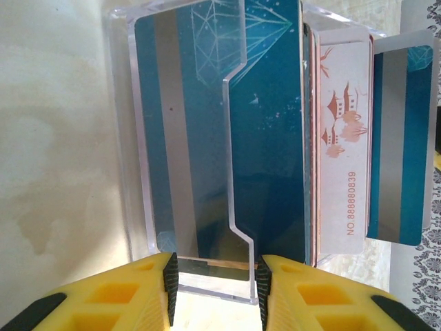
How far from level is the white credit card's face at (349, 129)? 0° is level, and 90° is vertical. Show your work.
Normal (right, down, forward): [0.06, 0.17, -0.98]
Up: [0.75, 0.05, -0.66]
Result: 46 degrees.
